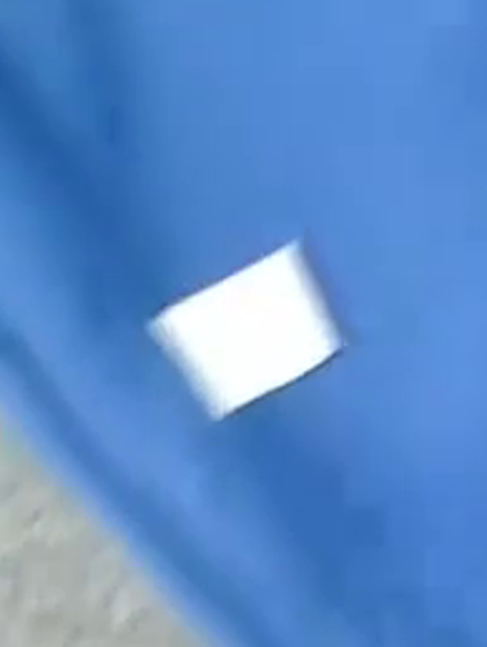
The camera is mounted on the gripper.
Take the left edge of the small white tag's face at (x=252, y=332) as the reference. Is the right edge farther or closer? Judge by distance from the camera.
closer
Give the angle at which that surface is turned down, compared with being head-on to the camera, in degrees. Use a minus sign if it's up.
12
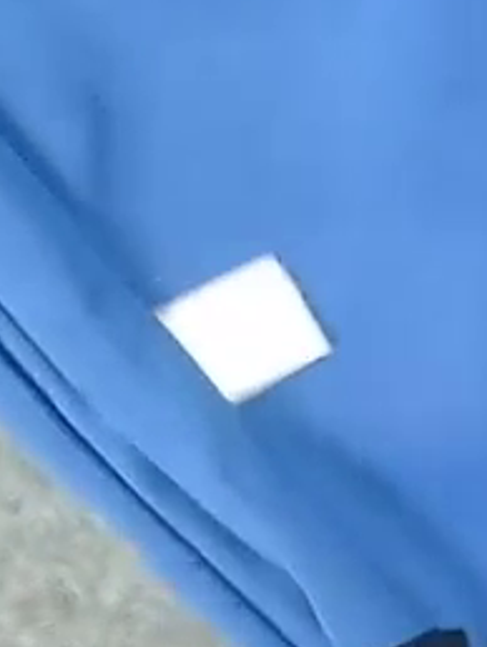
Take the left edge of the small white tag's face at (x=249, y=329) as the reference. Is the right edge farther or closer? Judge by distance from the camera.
closer
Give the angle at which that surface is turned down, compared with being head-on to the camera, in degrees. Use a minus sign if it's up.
12
